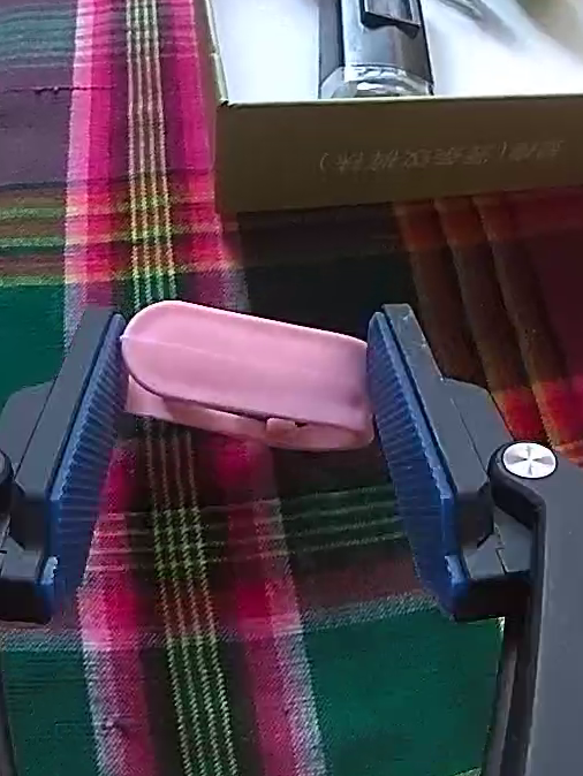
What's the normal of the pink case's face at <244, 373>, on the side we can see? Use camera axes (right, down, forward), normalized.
(0.11, -0.27, -0.96)
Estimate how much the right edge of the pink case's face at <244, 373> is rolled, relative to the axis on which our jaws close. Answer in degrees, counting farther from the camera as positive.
2
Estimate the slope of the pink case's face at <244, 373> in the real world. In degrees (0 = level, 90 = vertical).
4 deg
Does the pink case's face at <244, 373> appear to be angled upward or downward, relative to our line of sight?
upward
